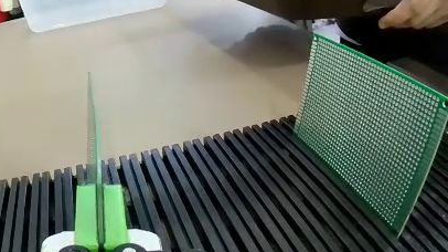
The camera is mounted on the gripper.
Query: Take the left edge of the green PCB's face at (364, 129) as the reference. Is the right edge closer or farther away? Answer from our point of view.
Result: Closer.
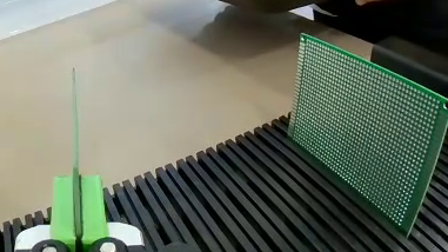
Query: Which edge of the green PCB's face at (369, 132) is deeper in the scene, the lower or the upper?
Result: Lower.
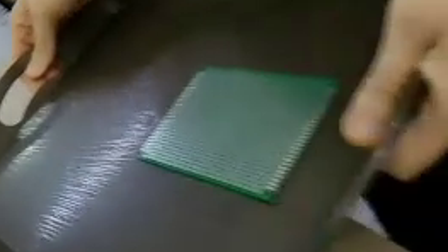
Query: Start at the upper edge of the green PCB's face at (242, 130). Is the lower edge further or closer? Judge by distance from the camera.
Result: Closer.
